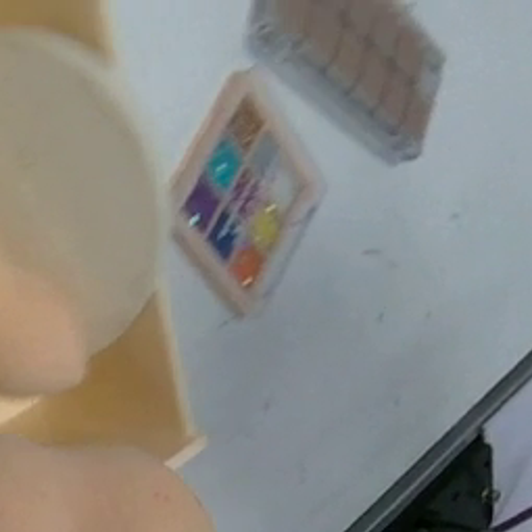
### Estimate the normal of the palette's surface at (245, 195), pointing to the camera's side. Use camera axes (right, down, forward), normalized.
(0.81, 0.04, -0.59)

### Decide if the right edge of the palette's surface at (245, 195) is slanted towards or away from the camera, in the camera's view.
away from the camera

